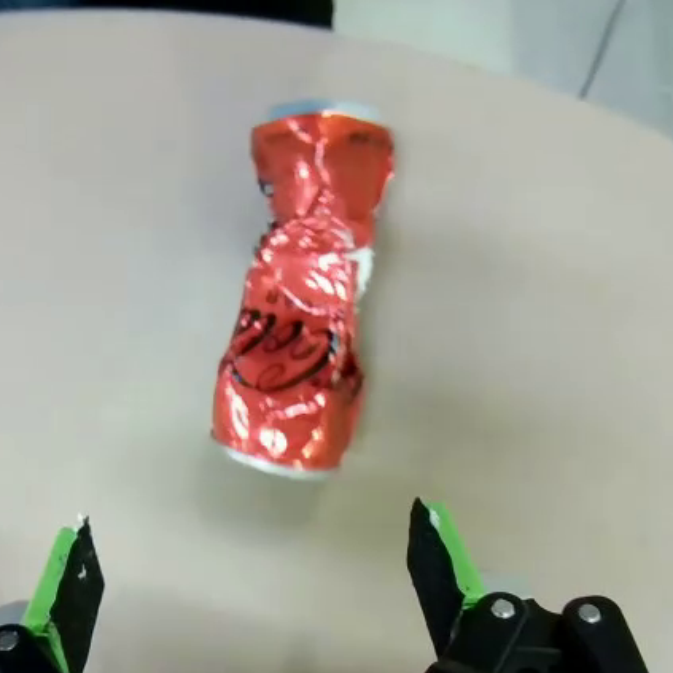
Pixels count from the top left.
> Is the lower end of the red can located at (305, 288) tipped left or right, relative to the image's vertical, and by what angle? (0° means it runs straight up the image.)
9° left
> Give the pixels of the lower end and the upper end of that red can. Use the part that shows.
(273, 473) and (333, 103)
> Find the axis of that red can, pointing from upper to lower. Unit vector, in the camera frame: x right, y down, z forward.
[-0.17, 0.99, 0.00]
